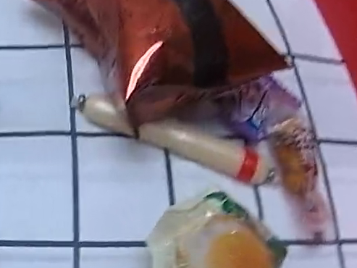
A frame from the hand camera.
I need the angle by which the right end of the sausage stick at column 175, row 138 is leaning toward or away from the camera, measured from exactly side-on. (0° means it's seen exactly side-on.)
away from the camera by 1 deg
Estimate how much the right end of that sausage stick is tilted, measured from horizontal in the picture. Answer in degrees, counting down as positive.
20
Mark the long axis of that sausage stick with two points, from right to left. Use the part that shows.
column 274, row 175 and column 74, row 104
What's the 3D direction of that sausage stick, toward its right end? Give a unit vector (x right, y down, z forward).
(0.95, 0.31, 0.02)
